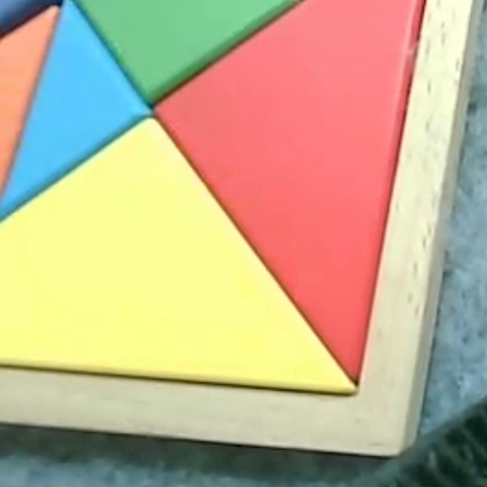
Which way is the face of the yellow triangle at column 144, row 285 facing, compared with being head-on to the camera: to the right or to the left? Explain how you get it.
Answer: Normal (right, down, forward): [-0.41, -0.27, -0.87]
Result: left
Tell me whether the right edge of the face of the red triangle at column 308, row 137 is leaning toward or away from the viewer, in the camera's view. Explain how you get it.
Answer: Normal (right, down, forward): [-0.40, -0.28, -0.87]
Result: toward
